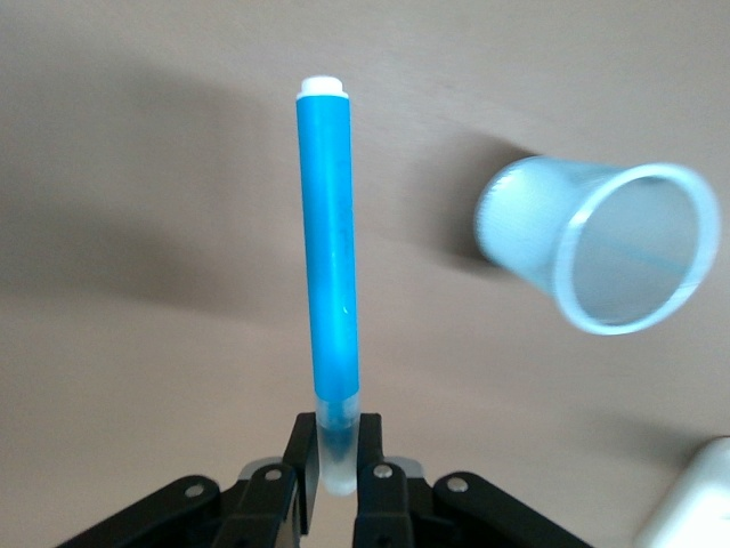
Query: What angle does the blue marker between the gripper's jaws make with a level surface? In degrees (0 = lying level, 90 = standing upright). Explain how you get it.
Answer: Ends: lower (x=342, y=495); upper (x=321, y=76)
Axis, upper to lower (right, down, forward): x=0.03, y=0.96, z=0.26
Up: x=0.21, y=0.36, z=-0.91
Result: 6°
